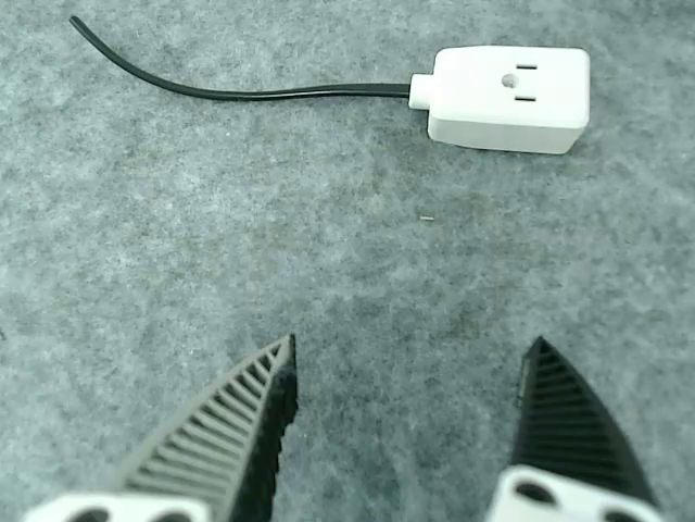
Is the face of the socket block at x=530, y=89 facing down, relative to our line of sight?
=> No
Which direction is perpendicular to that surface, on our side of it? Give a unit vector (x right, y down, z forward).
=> [-0.09, -0.25, -0.96]
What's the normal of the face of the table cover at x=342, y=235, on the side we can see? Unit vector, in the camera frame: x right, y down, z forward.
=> [-0.01, -0.27, -0.96]
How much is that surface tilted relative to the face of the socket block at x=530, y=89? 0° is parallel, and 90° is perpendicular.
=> 5°
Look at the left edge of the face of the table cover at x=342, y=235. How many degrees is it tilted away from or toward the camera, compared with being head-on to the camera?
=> 1° away from the camera
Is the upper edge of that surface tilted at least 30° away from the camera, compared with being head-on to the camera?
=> No
